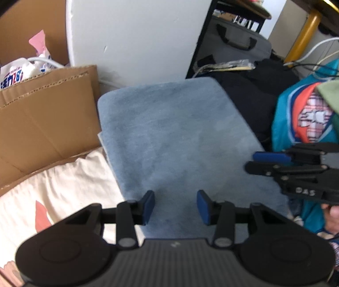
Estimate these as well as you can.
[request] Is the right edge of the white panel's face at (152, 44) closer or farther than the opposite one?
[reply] farther
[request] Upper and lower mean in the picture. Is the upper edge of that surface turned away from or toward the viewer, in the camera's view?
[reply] toward the viewer
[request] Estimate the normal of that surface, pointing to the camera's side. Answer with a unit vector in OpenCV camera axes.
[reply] x=0.52, y=0.72, z=-0.46
